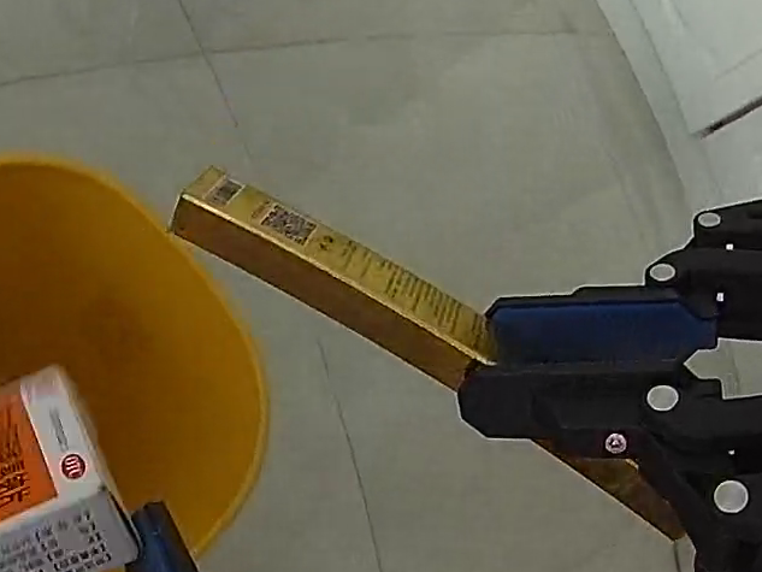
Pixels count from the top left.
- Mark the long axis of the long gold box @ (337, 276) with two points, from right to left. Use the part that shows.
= (486, 370) and (181, 190)
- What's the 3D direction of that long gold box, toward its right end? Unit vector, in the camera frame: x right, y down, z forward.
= x=0.87, y=0.49, z=0.06
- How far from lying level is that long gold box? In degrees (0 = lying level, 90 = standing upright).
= 20 degrees.
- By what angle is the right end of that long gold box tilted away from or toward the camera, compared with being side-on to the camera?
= 0 degrees.
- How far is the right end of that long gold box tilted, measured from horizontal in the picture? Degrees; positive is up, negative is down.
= -31
